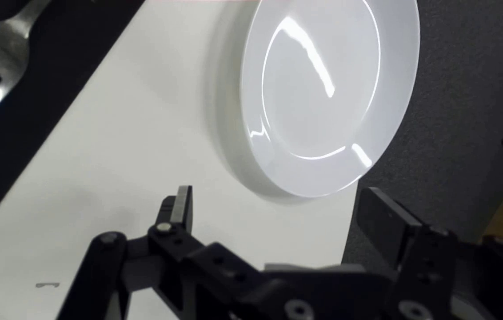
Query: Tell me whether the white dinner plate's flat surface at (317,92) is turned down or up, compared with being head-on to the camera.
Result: Down.
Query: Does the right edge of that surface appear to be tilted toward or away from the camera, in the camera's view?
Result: Away from the camera.
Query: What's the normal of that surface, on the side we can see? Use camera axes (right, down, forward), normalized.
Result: [0.59, 0.28, -0.76]
